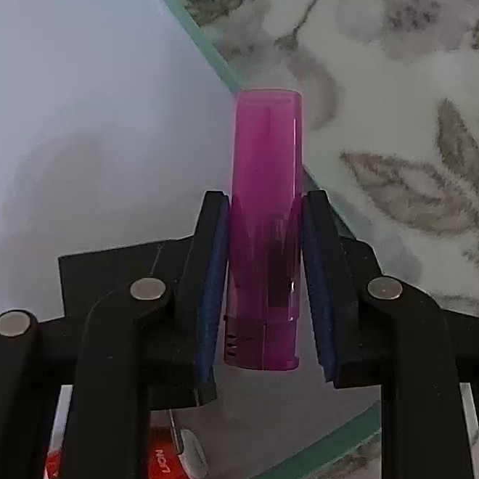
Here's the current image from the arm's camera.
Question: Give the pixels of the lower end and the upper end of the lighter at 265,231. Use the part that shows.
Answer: 262,371 and 266,89

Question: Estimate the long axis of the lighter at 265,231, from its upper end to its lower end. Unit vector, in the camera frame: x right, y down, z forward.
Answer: (-0.02, 1.00, 0.04)

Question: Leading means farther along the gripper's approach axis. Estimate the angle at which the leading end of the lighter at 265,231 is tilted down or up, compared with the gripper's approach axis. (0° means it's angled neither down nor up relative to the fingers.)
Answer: 58° up

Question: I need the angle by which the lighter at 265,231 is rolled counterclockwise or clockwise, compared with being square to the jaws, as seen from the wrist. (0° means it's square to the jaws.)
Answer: 1° clockwise

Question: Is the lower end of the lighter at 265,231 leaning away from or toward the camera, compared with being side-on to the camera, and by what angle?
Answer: 1° away from the camera

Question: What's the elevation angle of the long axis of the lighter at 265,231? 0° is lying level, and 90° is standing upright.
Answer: 12°

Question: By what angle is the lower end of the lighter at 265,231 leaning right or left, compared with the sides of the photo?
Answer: 1° left

